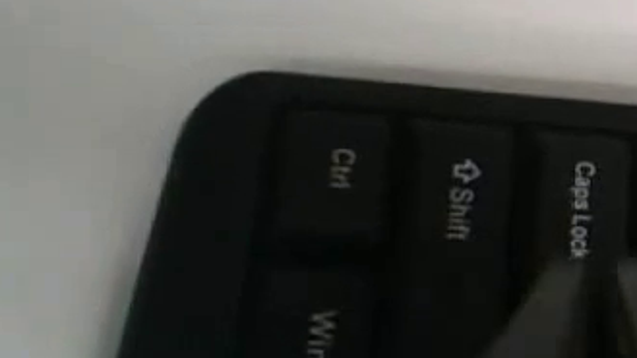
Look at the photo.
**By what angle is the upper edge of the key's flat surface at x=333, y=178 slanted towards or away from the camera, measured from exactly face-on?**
away by 15 degrees

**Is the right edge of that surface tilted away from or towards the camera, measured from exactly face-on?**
towards

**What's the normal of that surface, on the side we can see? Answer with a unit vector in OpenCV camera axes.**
(-0.21, -0.26, -0.94)

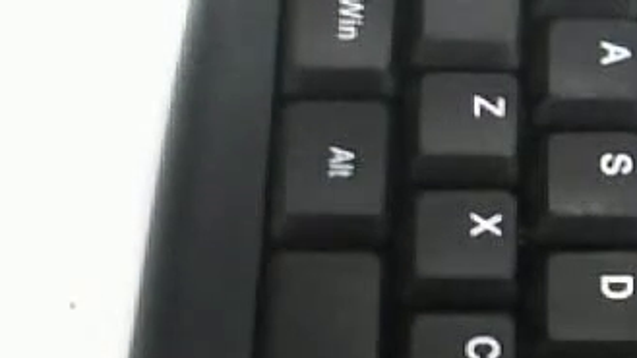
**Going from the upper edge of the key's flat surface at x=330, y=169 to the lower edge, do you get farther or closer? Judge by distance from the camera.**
closer

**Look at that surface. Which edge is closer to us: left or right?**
right

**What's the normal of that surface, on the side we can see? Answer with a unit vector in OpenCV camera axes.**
(-0.28, -0.46, -0.84)

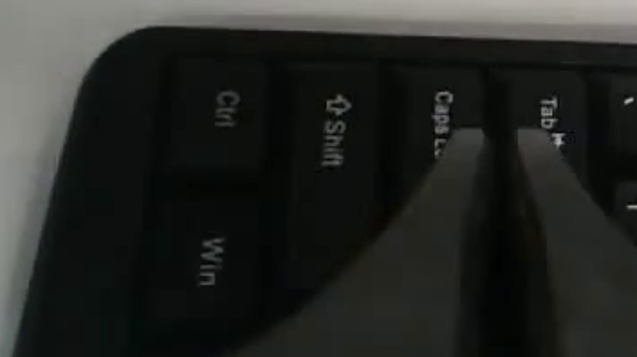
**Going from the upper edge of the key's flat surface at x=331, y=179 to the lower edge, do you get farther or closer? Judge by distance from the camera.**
closer

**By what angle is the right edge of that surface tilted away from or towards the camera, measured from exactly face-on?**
0 degrees

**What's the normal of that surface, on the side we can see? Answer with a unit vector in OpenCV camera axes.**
(-0.01, -0.15, -0.99)

